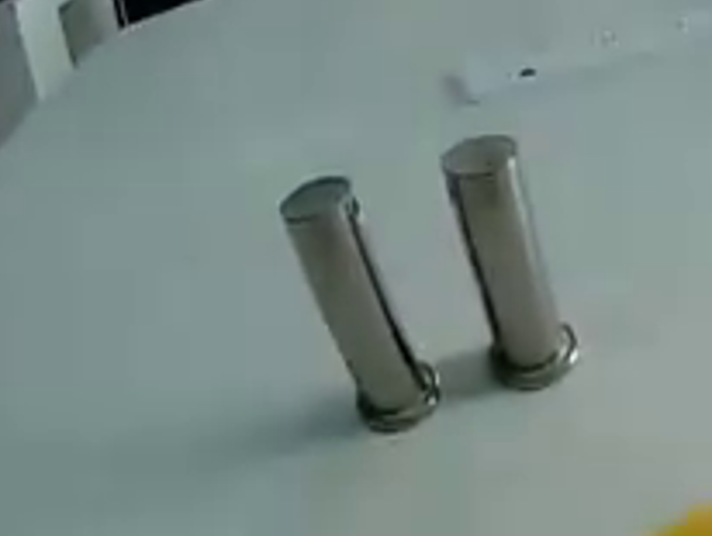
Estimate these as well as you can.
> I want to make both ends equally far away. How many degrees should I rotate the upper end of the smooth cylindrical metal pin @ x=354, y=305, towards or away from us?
turn it 32° away from us
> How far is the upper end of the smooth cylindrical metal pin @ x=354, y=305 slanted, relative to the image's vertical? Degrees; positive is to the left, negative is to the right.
23
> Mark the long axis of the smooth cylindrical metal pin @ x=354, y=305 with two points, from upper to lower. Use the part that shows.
x=307, y=182 and x=411, y=424
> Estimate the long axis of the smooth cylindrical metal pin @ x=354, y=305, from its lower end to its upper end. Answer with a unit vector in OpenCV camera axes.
x=-0.33, y=-0.81, z=-0.48
